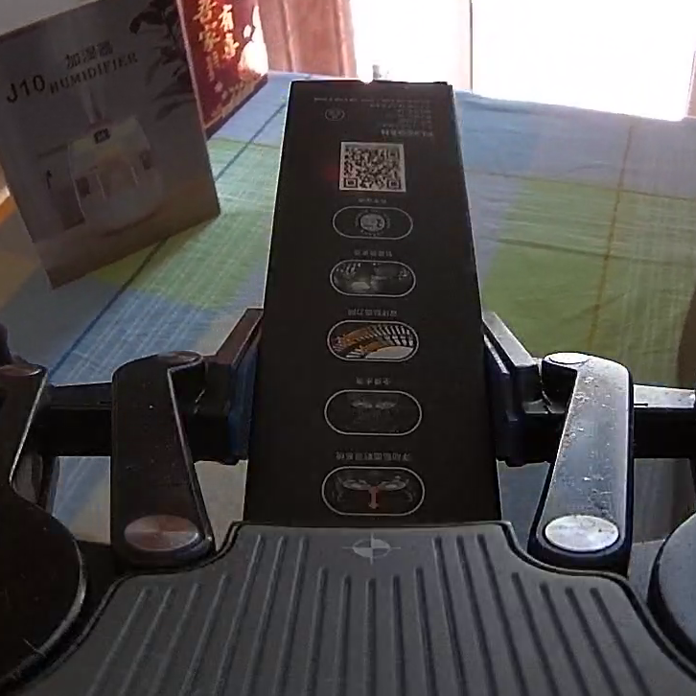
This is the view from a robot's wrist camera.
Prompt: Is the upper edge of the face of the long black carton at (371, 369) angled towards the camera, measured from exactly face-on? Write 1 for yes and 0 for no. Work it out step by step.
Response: Normal (right, down, forward): x=-0.01, y=-0.59, z=-0.81
Result: 0

